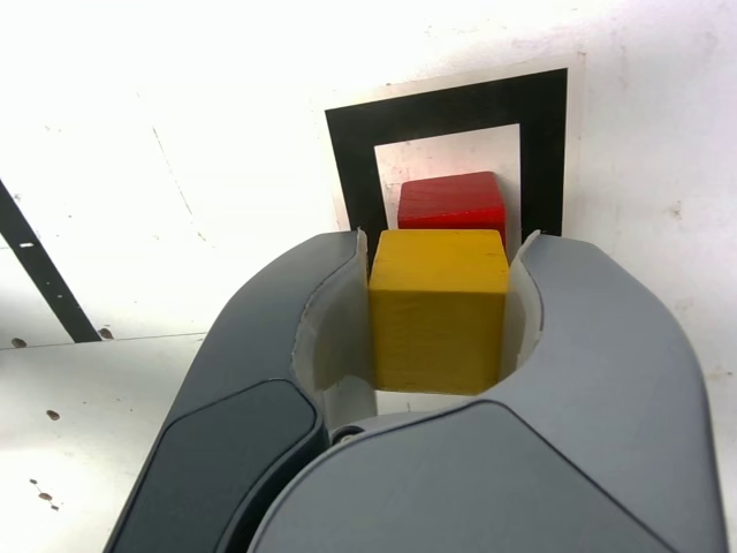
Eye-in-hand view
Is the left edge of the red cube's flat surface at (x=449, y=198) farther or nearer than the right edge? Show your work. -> Normal (right, down, forward): x=-0.17, y=-0.86, z=-0.48
Result: Farther.
